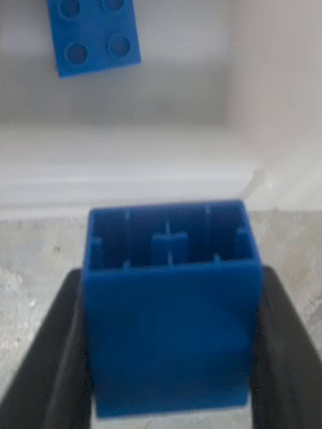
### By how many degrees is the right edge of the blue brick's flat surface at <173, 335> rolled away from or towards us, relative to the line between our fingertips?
Away from us by 3 degrees

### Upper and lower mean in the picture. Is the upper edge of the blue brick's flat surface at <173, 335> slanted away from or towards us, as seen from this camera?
Towards us

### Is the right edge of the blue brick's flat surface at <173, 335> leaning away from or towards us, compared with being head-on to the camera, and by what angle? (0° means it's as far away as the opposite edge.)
Away from us by 7 degrees

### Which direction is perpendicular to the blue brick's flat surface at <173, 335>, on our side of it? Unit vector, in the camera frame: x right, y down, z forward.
(0.06, 0.59, -0.80)

